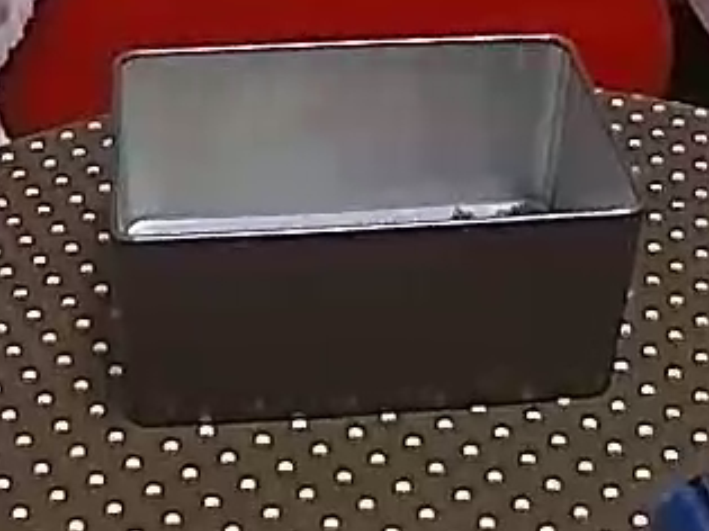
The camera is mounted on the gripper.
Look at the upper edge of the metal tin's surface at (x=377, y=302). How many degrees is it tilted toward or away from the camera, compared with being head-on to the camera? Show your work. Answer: Normal (right, down, forward): [0.13, 0.63, -0.77]
Result: 41 degrees toward
